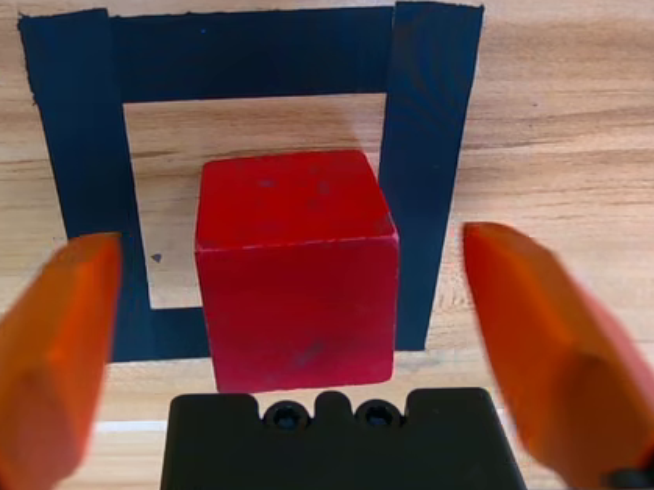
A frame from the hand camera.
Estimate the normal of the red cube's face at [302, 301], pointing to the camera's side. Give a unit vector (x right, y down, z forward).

[0.15, 0.53, -0.84]

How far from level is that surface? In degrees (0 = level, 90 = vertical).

2 degrees

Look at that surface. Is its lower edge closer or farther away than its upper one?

Farther away

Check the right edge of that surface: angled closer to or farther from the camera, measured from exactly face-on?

Farther

